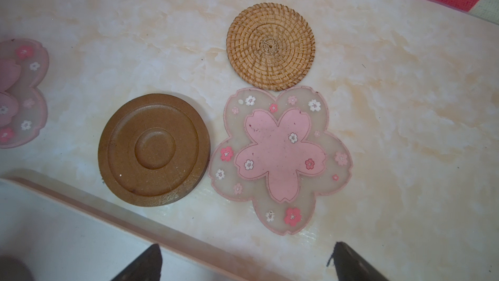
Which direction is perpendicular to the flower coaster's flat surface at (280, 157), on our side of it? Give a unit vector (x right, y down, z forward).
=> x=0.05, y=-0.27, z=-0.96
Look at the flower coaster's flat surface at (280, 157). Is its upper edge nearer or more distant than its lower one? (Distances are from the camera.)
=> more distant
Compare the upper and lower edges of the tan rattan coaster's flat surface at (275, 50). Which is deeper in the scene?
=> upper
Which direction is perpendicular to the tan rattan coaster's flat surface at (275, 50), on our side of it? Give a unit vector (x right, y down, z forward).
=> x=0.06, y=-0.24, z=-0.97
